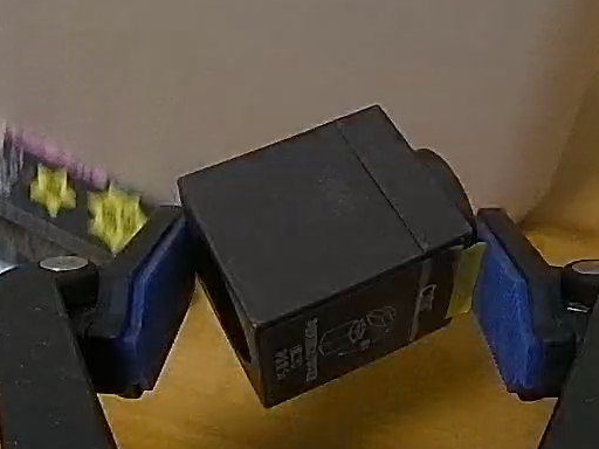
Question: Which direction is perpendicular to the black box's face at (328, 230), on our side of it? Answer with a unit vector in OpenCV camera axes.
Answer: x=-0.06, y=-0.58, z=-0.81

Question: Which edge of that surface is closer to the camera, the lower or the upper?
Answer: Lower

